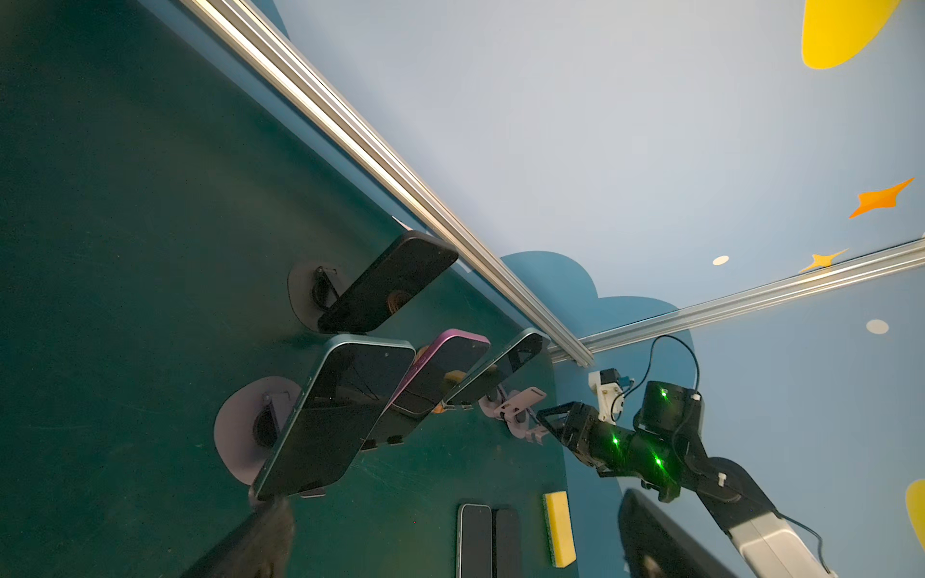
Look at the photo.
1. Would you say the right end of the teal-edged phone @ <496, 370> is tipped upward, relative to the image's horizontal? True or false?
true
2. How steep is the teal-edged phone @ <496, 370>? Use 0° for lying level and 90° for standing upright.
68°
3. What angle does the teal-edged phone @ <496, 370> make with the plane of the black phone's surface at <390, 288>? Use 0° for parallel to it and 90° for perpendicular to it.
9°
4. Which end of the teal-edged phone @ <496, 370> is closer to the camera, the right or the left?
right
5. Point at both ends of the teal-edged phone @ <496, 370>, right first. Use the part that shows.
<544, 332> and <448, 408>
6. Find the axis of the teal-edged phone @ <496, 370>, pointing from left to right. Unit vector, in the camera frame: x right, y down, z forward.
[0.71, -0.64, -0.30]
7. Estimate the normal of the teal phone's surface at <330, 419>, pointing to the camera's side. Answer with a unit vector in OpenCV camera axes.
[0.56, 0.54, -0.63]
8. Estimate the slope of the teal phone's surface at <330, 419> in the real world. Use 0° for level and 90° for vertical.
55°
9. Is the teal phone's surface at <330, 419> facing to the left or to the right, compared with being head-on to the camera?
right
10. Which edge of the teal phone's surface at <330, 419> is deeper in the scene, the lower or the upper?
lower
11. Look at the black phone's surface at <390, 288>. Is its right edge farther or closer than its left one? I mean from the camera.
farther
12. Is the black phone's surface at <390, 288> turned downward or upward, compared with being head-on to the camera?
down
